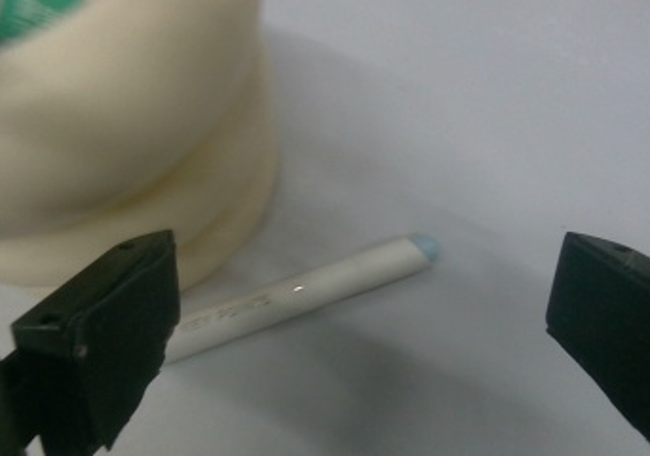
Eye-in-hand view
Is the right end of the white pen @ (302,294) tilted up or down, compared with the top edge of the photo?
up
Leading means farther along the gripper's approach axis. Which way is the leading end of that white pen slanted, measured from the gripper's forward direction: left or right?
right
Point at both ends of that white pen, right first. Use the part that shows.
(436,243) and (158,348)
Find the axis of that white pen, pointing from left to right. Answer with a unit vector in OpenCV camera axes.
[0.93, -0.33, 0.19]
